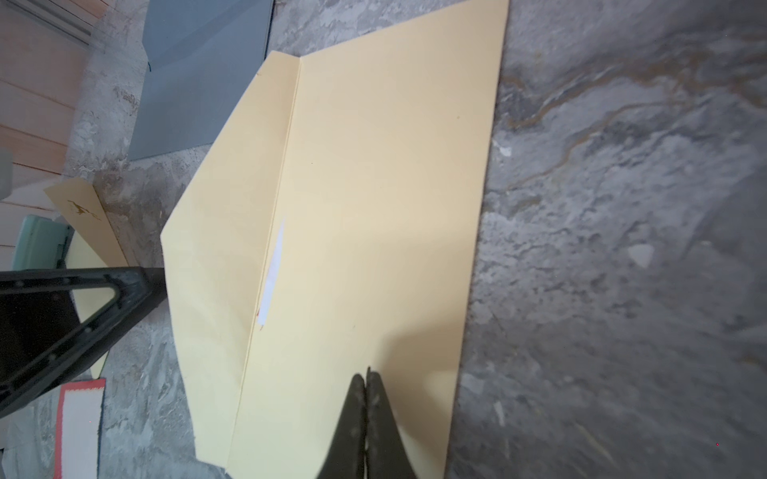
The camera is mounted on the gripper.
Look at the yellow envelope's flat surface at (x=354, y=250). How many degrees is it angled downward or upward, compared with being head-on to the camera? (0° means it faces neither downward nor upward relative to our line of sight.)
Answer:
7° up.
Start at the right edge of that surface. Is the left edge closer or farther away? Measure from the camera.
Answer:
Farther away.
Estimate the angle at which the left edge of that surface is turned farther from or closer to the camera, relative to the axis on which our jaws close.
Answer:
28° farther.
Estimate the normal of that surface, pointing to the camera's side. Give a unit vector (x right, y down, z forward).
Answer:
(-0.42, -0.13, -0.90)
